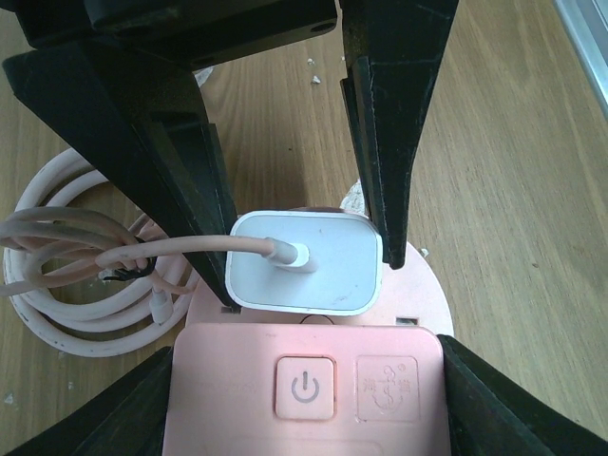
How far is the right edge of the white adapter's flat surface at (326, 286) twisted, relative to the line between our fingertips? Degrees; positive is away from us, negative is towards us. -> -8
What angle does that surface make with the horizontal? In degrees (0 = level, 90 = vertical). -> 7 degrees
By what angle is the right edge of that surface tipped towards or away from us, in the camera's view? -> towards by 5 degrees
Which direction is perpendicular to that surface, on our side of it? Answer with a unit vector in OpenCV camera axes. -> x=-0.14, y=-0.21, z=-0.97
